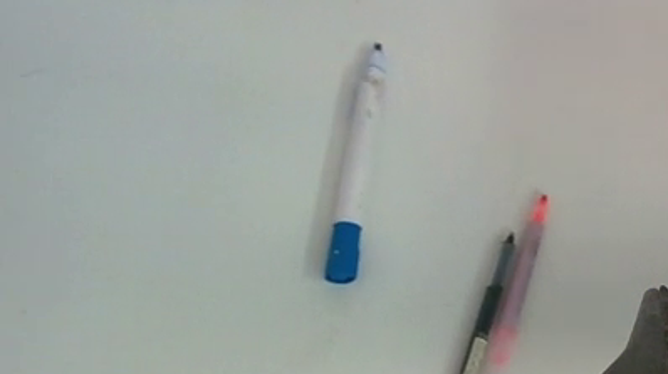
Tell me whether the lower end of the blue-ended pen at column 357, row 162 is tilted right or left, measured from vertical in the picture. left
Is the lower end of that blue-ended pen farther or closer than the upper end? closer
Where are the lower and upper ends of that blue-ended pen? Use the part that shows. column 336, row 282 and column 379, row 42
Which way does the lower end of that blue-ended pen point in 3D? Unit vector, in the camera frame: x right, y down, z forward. [-0.15, 0.86, -0.49]
